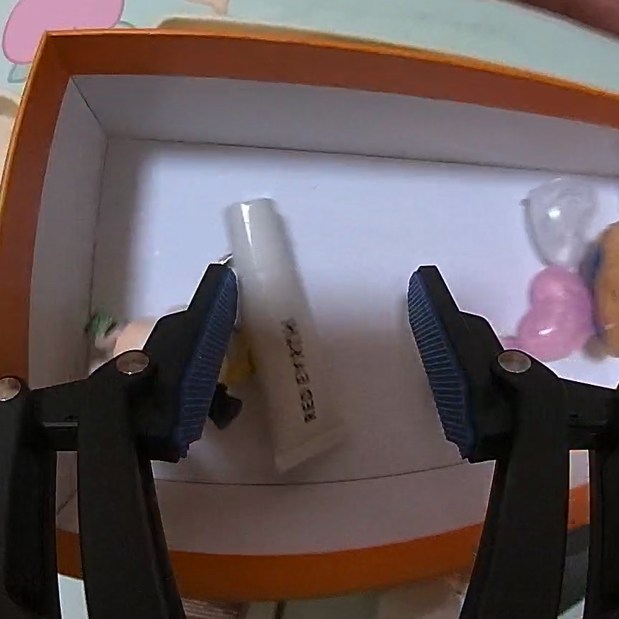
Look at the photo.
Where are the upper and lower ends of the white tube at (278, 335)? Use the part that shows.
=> (247, 200) and (315, 466)
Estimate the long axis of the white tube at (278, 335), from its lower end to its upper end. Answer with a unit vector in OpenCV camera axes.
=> [-0.24, -0.97, -0.06]
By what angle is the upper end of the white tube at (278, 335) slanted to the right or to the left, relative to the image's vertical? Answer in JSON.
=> {"direction": "left", "degrees": 14}
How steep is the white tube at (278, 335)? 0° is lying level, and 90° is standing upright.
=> 1 deg
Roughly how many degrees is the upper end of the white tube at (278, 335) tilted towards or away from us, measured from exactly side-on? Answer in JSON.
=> {"direction": "towards", "degrees": 6}
